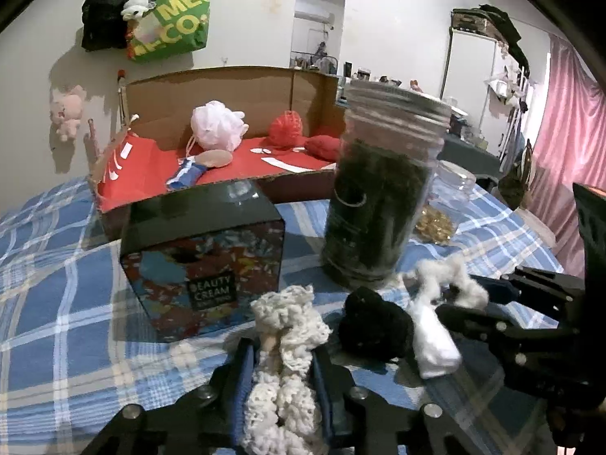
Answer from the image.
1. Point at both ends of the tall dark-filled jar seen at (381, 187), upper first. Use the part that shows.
(402, 87) and (351, 287)
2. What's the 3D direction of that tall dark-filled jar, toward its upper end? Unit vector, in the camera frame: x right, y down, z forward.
[0.11, -0.85, -0.52]
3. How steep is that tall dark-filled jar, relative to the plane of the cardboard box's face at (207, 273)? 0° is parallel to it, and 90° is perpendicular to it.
3 degrees
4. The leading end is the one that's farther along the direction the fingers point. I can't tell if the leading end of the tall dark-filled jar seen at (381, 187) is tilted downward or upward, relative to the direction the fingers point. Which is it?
down
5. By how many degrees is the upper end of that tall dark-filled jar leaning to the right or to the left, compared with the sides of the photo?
right by 14 degrees
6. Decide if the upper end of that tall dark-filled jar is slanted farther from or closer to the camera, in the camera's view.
closer
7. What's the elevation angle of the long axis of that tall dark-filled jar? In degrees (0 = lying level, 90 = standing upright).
87 degrees
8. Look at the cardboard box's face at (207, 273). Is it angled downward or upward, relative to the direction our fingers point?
down
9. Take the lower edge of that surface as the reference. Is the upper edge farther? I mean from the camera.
nope
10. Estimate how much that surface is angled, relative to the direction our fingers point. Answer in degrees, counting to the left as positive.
-26
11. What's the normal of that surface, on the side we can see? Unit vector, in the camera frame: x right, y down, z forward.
[0.44, 0.55, -0.71]
